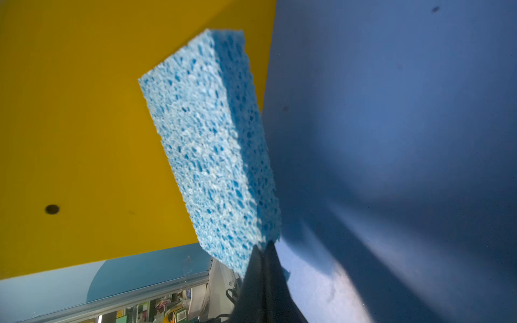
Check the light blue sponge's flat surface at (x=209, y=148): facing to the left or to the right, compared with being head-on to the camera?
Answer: Left
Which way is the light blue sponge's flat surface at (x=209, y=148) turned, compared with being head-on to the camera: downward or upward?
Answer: Down
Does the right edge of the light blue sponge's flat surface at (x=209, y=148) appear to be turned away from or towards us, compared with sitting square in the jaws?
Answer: Towards
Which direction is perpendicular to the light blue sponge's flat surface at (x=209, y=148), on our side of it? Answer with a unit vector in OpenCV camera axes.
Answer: [-0.61, 0.38, -0.70]
